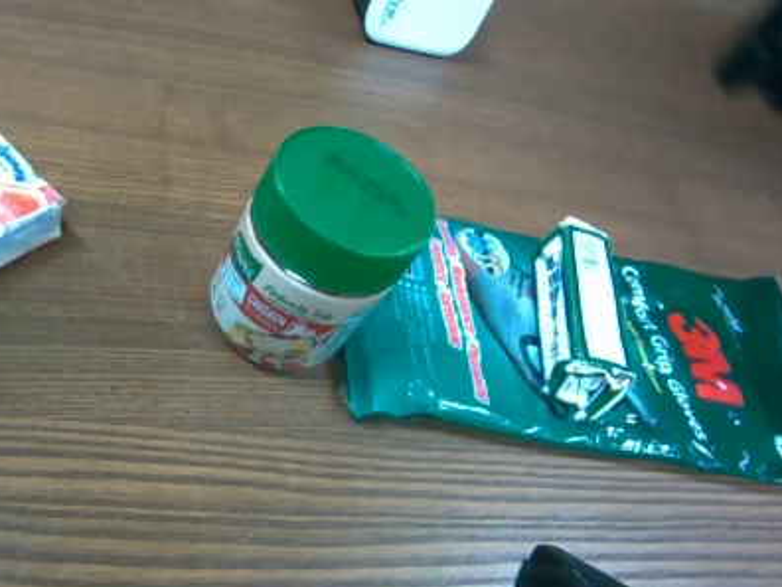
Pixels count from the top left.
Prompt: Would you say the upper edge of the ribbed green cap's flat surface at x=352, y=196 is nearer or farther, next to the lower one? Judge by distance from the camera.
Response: Farther

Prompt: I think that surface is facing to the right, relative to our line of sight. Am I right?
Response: Yes

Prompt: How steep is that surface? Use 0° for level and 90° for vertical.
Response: 2°

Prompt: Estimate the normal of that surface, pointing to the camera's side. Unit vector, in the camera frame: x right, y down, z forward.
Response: [0.47, -0.55, -0.69]

